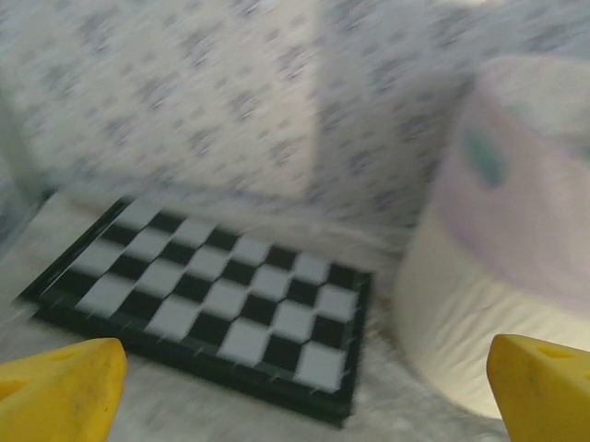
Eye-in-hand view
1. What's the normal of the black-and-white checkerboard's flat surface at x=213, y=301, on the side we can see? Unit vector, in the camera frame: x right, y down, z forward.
[0.13, -0.71, -0.69]
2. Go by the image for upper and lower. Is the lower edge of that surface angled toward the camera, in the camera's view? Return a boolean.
True
